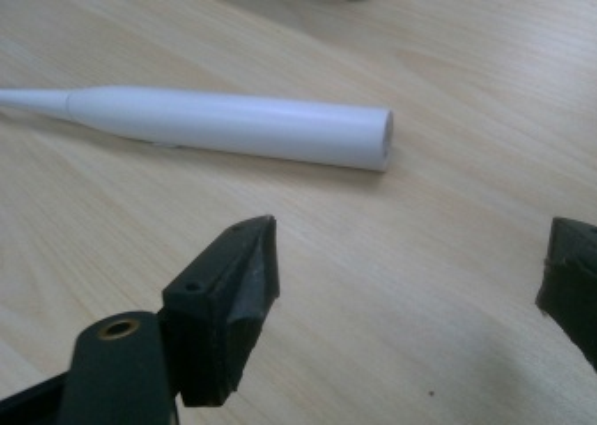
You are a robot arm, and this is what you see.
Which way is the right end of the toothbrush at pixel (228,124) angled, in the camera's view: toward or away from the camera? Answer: Toward the camera.
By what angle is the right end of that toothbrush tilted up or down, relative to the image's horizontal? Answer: 7 degrees down.
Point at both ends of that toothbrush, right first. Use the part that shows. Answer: (390,143) and (0,96)
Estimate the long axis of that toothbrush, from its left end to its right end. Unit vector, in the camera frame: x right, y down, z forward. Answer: x=0.93, y=0.15, z=-0.35
